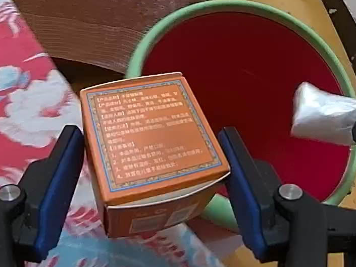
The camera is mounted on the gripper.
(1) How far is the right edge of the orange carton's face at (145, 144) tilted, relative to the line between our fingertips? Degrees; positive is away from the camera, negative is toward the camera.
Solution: 1
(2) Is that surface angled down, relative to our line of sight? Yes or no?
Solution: no
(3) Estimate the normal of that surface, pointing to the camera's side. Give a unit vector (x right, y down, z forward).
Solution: [0.09, -0.45, -0.89]
